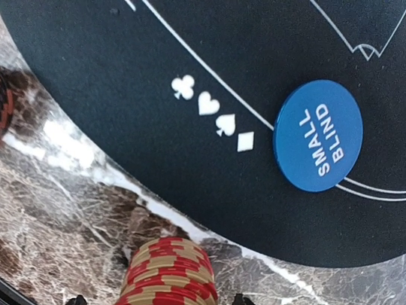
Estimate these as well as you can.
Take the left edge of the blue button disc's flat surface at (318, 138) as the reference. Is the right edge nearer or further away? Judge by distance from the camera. further away
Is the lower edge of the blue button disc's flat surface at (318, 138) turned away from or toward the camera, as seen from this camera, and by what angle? 12 degrees away
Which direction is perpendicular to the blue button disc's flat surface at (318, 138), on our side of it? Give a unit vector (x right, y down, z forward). [0.17, 0.21, -0.96]
